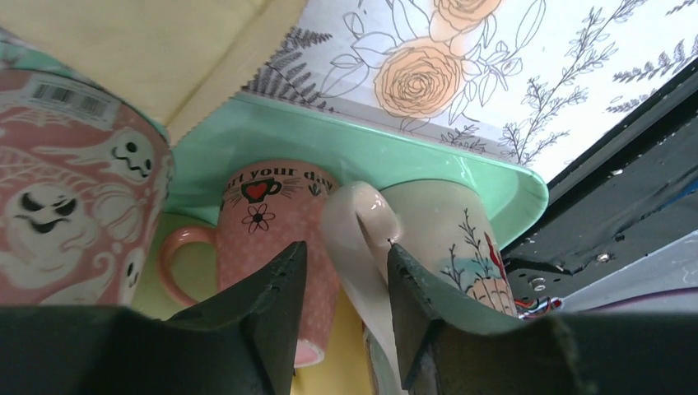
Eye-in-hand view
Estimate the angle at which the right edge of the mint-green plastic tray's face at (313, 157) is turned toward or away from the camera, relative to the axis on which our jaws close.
away from the camera by 4 degrees
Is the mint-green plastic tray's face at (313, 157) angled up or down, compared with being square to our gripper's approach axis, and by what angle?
down by 1 degree
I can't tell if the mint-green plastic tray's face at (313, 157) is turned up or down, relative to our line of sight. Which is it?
down
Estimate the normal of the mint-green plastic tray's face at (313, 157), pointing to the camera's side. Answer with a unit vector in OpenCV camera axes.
[0.06, 0.77, -0.64]
